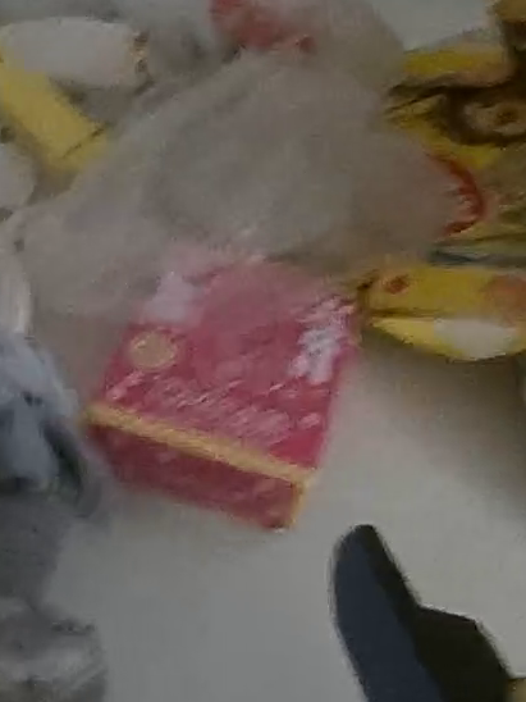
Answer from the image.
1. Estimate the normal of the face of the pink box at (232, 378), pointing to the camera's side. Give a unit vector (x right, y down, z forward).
(0.11, -0.63, -0.77)
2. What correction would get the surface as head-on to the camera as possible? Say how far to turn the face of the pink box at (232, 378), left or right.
Turn it left by 6°.
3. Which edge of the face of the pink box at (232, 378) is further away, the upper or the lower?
The upper edge.
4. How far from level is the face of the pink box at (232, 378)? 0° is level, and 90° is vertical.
3°.
